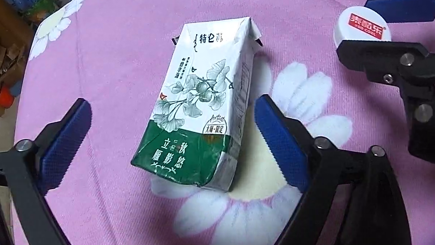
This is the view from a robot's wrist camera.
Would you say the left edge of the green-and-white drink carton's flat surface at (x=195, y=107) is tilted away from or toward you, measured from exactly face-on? Away.
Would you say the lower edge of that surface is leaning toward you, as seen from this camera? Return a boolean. True
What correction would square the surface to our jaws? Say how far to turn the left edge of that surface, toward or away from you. Turn it toward me by 27°.
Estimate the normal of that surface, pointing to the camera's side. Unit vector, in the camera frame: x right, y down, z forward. [-0.29, -0.32, -0.90]
